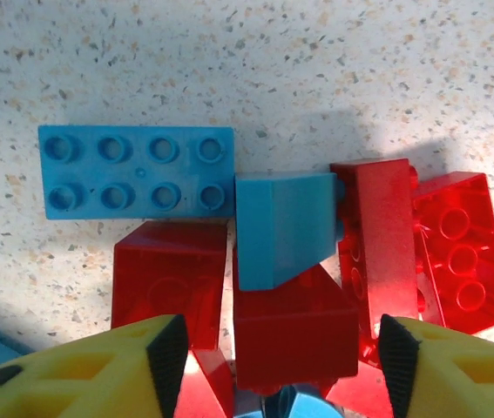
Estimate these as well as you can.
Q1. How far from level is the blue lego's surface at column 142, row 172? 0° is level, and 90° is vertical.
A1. 1°

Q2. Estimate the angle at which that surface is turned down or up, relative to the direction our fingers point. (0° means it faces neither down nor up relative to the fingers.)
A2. up by 19°

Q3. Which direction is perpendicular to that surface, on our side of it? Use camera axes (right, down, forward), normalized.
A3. [0.02, 0.15, -0.99]

